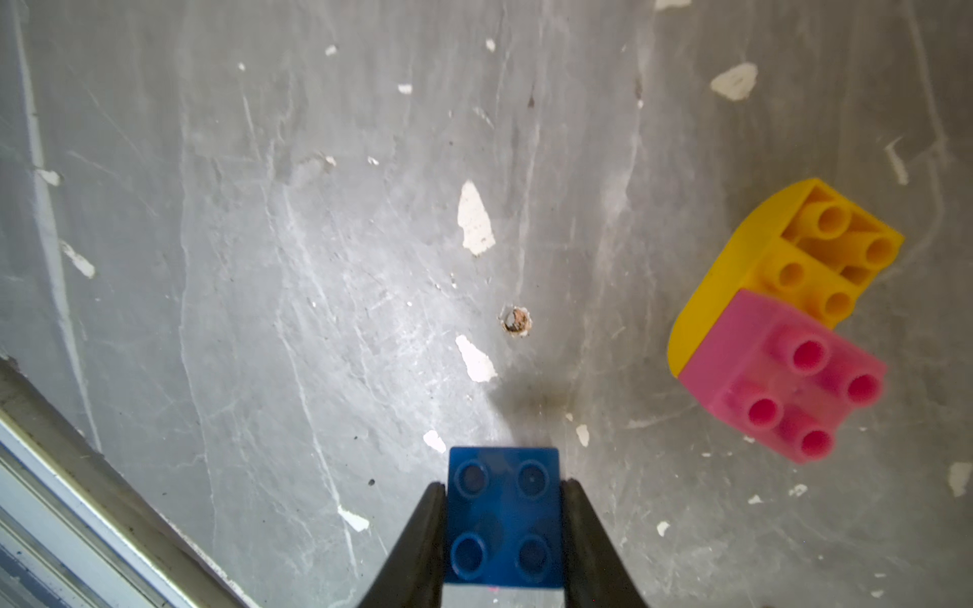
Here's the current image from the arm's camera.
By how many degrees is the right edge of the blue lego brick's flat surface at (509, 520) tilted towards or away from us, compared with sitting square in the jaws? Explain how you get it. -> Normal (right, down, forward): (-0.04, -0.27, -0.96)
Line between the fingertips: (1.00, 0.01, -0.04)
Result: 0 degrees
